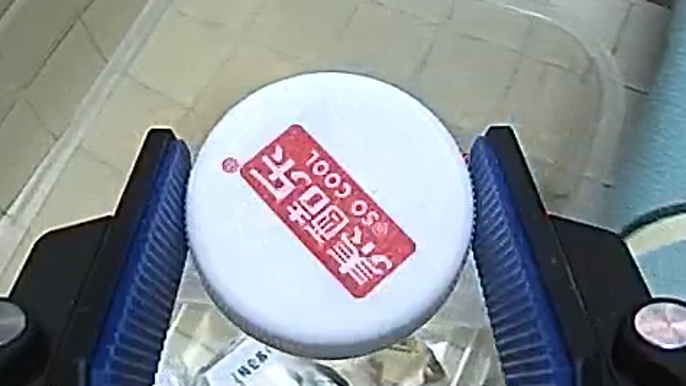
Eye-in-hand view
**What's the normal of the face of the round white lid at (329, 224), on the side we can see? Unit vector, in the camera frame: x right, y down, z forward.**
x=0.00, y=-0.27, z=-0.96

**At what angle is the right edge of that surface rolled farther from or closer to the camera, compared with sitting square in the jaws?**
2 degrees closer.

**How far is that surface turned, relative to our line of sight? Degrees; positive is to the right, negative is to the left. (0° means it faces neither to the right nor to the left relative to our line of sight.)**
-1

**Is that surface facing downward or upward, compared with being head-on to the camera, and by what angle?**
14 degrees up.

